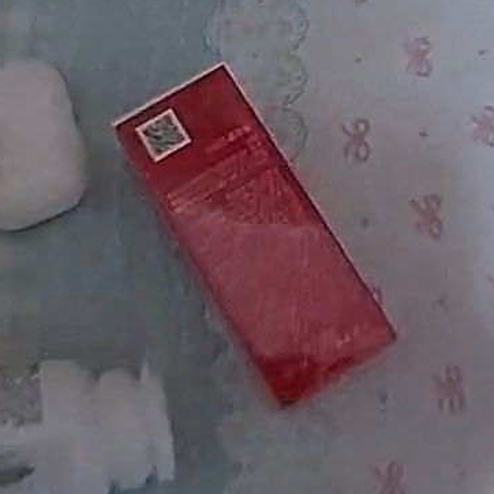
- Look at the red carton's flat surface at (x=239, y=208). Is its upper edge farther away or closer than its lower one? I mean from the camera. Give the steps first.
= Normal (right, down, forward): x=0.06, y=-0.20, z=-0.98
Result: Farther away
